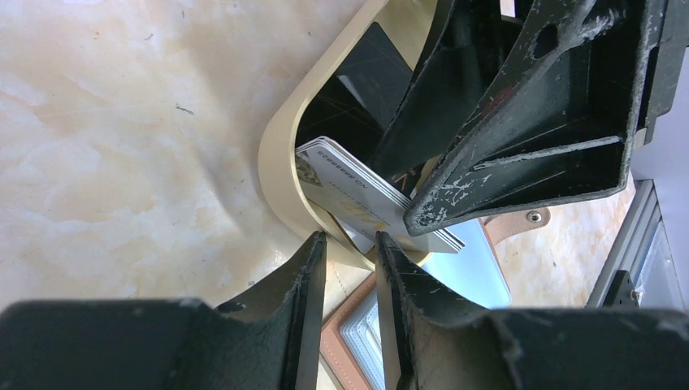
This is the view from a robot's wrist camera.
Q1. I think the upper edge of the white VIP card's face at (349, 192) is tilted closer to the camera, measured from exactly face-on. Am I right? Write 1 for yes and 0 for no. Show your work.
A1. Normal (right, down, forward): x=-0.42, y=0.81, z=-0.41
Result: 1

